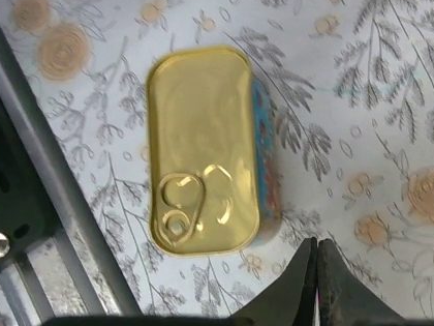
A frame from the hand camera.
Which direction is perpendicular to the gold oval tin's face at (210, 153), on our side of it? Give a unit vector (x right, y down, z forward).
[-0.38, -0.17, -0.91]

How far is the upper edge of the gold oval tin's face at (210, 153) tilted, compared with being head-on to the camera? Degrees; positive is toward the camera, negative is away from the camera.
-12

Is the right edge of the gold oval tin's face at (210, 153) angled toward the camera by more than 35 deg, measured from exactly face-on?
No.

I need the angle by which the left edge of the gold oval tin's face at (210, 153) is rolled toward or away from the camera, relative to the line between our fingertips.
Away by 7 deg.

